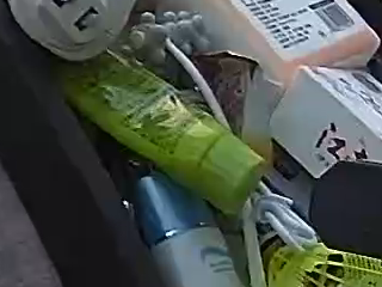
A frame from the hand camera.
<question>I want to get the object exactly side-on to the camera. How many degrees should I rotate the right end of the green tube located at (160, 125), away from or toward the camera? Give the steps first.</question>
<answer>Ends: right (252, 192); left (64, 60)
Axis, left to right (right, down, forward): x=0.77, y=0.51, z=-0.39
Result: Turn it 27 deg away from the camera.</answer>
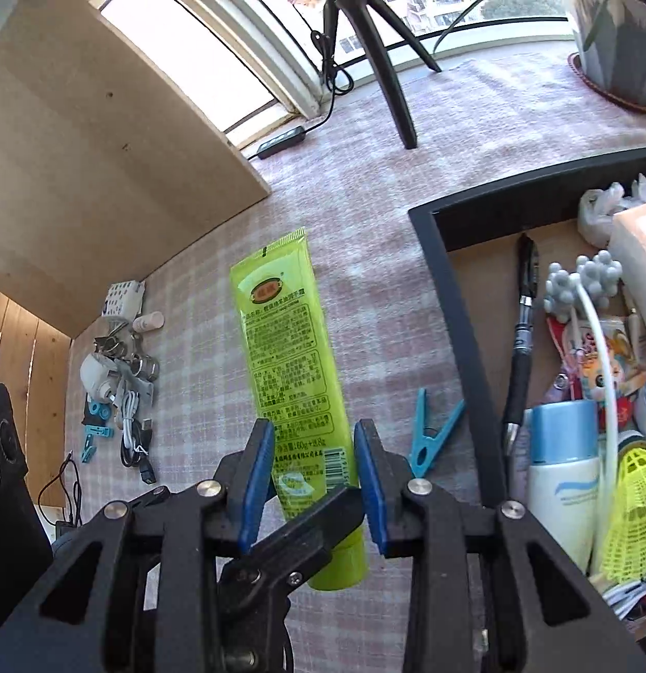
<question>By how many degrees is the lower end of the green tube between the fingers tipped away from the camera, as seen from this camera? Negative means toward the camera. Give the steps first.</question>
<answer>Ends: lower (326, 511); upper (264, 234)
Axis, upper to lower (right, down, forward): x=0.23, y=0.95, z=-0.20
Result: -7</answer>
